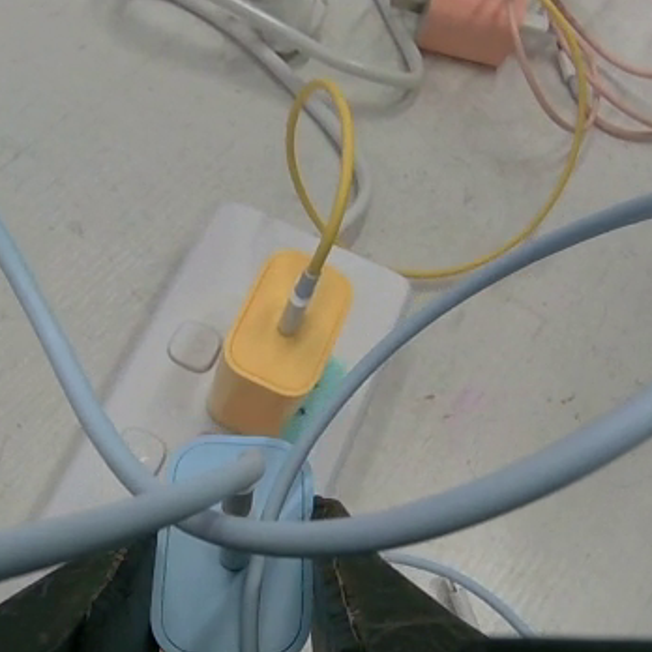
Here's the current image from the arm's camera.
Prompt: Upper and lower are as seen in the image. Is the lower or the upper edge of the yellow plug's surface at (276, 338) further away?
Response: upper

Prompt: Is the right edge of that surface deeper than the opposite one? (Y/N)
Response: Y

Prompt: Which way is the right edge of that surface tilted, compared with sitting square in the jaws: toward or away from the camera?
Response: away

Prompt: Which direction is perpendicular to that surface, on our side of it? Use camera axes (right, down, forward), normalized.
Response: (0.24, -0.44, -0.87)

